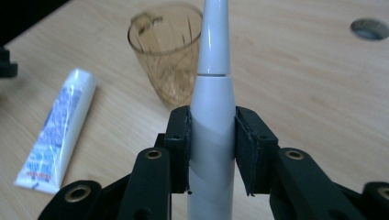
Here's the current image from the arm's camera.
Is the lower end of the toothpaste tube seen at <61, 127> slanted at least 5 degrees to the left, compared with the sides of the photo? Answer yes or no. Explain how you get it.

Ends: lower <34, 192>; upper <83, 71>
Result: yes

